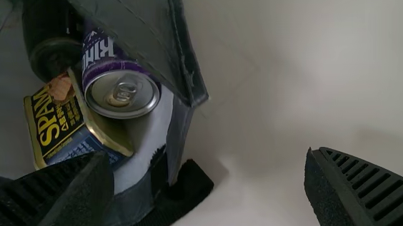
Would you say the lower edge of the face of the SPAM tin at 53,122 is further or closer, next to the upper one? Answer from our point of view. closer
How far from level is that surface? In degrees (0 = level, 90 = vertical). 6 deg
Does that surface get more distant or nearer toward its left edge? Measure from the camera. more distant
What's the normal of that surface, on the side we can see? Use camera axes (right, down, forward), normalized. [-0.40, -0.46, -0.79]
